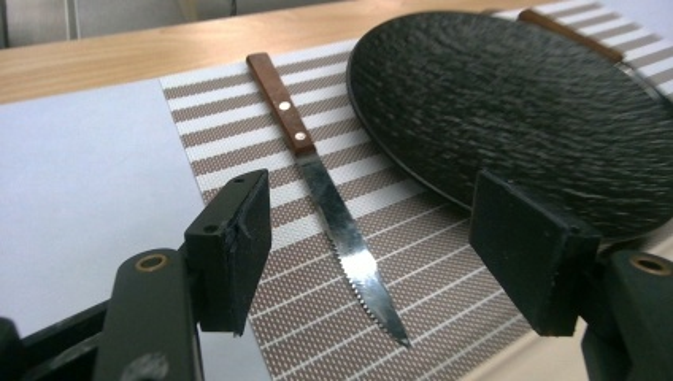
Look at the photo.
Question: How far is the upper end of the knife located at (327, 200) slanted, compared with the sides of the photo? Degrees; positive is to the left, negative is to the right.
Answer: 26

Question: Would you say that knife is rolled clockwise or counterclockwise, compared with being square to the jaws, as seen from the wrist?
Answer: Counterclockwise

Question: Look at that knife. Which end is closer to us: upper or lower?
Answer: The lower end

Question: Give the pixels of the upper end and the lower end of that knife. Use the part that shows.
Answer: (256, 52) and (400, 351)

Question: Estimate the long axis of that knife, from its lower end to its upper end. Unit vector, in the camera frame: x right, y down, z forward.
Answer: (-0.40, -0.80, 0.44)

